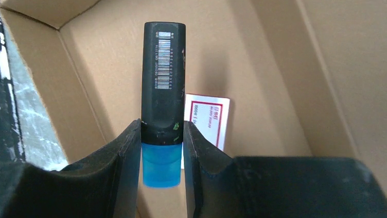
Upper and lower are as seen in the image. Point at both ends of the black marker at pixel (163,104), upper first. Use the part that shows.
(164,22) and (162,187)

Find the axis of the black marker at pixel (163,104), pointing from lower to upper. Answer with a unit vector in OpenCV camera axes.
x=0.03, y=-0.99, z=-0.13

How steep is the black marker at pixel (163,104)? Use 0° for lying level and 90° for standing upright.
1°.

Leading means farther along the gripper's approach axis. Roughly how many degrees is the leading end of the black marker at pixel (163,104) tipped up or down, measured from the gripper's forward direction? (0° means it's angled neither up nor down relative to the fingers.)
45° up.

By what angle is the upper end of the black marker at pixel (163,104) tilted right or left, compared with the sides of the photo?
1° right.

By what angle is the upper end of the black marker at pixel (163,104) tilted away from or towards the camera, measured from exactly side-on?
7° towards.

